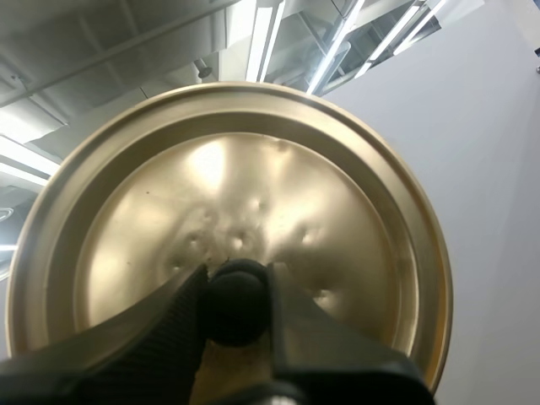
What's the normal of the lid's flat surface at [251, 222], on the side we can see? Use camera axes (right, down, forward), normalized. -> (0.06, -0.12, -0.99)
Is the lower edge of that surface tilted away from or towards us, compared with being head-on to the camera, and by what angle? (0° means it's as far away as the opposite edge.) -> towards us by 4 degrees
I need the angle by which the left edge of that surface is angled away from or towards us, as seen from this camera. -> 0 degrees
